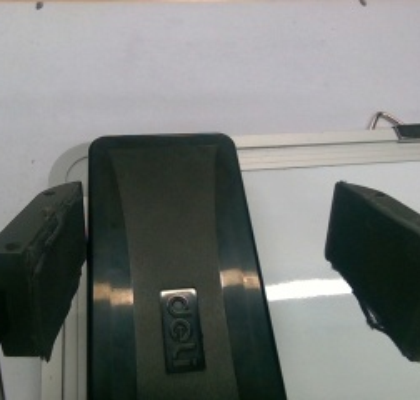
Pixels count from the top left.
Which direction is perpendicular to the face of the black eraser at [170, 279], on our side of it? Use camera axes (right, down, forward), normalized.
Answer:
x=0.15, y=-0.45, z=-0.88
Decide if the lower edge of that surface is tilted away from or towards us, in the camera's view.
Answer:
Towards.
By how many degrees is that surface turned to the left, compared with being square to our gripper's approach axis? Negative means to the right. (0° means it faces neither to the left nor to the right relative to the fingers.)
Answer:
-4
